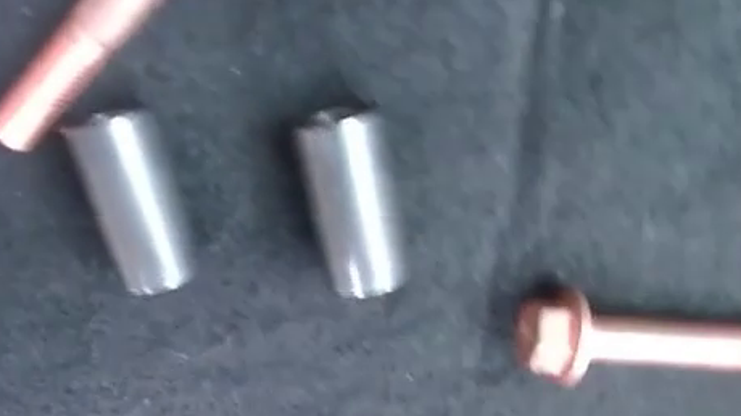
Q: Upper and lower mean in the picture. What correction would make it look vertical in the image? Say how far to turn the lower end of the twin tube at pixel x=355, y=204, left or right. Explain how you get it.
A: Ends: lower x=371, y=298; upper x=338, y=106
Result: turn it 10° left
